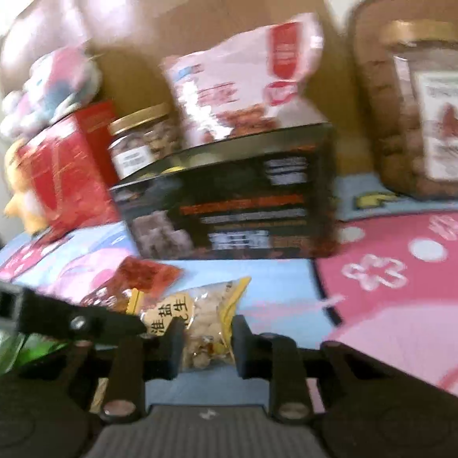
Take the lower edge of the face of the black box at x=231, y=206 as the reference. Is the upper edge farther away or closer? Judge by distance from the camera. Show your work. Normal (right, down, forward): [-0.38, 0.46, -0.80]
Result: Closer.
